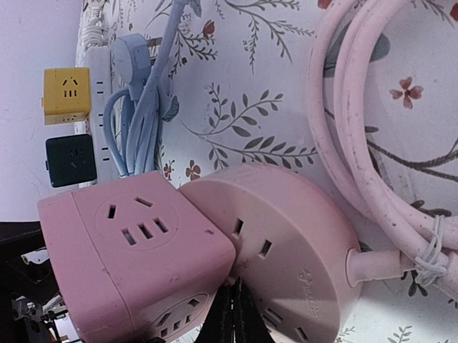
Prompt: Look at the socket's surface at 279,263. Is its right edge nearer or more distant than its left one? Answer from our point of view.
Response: Nearer

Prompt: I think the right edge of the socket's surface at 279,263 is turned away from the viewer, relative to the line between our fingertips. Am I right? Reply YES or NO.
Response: NO

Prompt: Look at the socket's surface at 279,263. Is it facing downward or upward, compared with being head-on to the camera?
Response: Downward

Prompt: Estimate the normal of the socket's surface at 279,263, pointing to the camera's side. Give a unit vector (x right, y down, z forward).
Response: (-0.65, 0.20, -0.73)

